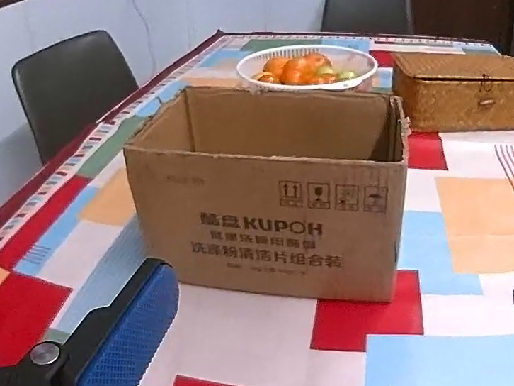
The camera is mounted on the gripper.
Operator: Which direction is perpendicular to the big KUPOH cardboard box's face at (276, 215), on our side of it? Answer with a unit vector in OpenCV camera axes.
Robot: x=-0.25, y=0.56, z=-0.79
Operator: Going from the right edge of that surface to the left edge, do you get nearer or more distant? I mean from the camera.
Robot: More distant
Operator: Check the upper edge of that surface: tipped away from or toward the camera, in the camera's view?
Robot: Toward the camera
